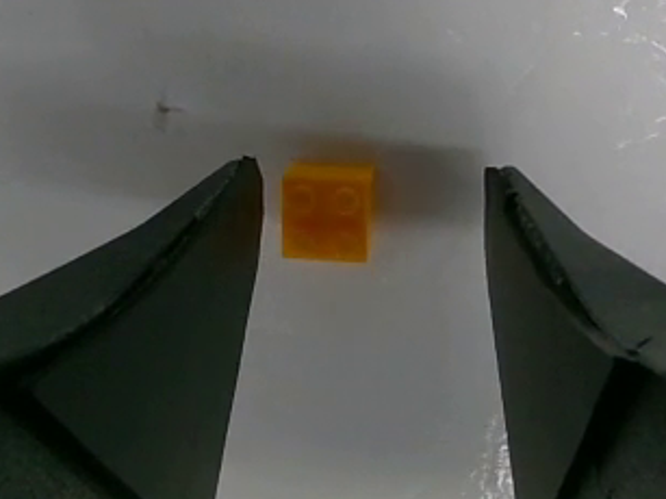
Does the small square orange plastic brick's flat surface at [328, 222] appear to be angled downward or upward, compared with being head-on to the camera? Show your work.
Normal (right, down, forward): (-0.17, 0.29, -0.94)
Result: downward
